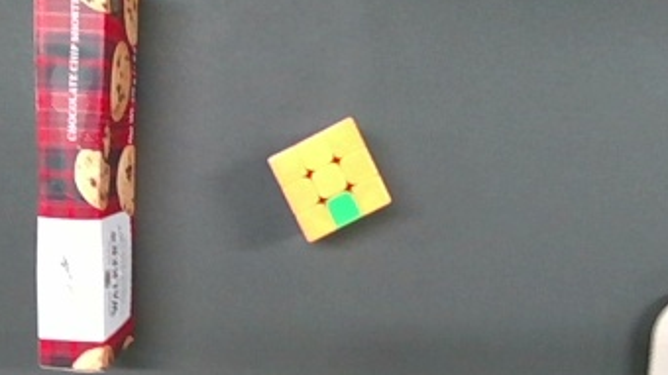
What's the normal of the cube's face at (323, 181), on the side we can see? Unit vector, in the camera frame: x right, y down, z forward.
[-0.03, 0.04, -1.00]
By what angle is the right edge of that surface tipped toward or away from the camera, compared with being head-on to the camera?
Toward the camera by 2 deg
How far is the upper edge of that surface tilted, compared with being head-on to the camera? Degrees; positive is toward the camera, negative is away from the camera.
2
